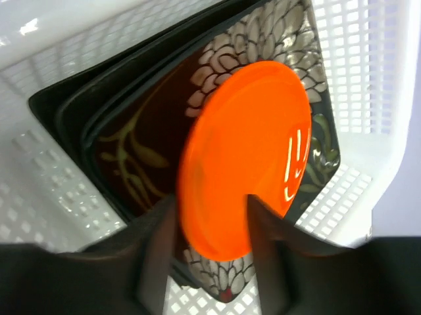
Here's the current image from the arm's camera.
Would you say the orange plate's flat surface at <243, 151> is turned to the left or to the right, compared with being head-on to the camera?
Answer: Right
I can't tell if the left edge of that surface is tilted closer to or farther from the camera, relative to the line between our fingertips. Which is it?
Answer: Closer
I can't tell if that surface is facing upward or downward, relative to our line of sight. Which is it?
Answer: Down
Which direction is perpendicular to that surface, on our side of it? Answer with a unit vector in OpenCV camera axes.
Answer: [0.62, 0.23, -0.75]
